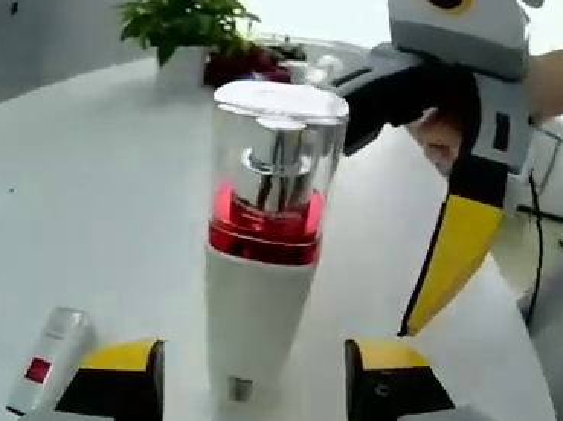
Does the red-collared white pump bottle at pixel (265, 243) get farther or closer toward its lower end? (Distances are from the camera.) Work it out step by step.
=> Ends: lower (241, 401); upper (284, 83)
Axis, upper to lower (right, down, forward): (-0.13, 0.89, 0.44)
Result: farther
